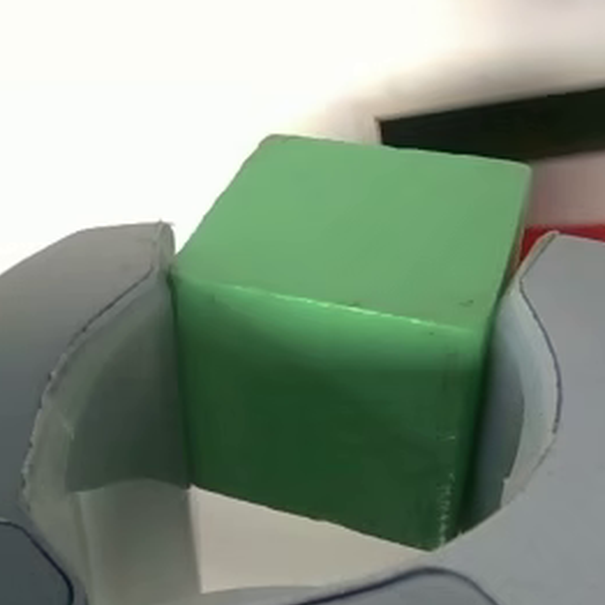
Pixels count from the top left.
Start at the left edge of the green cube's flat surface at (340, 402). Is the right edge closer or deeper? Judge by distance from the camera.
Closer.
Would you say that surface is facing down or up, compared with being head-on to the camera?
Down.
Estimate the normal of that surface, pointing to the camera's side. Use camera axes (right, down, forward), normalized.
(-0.30, 0.50, -0.81)
